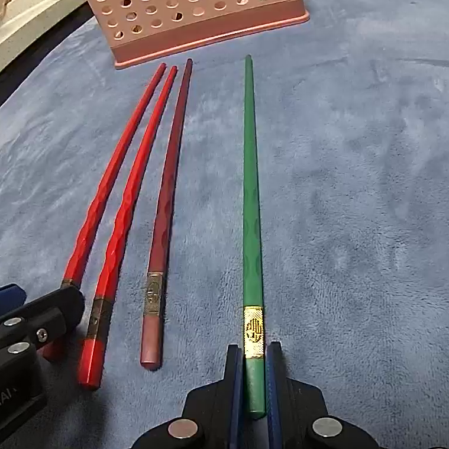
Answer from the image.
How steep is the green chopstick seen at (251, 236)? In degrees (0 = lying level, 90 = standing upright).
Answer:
1 degree.
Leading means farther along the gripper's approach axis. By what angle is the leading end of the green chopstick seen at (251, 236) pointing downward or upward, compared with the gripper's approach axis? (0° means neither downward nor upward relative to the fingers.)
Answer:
42 degrees up.
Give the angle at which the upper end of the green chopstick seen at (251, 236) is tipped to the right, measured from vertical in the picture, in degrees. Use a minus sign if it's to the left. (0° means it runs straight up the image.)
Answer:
-1
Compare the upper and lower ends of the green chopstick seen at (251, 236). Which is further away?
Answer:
Upper.
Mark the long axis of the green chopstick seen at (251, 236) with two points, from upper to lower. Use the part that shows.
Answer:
(248, 55) and (255, 418)
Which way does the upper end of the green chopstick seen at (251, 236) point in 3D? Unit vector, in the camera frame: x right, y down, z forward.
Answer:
(0.03, -0.77, 0.63)
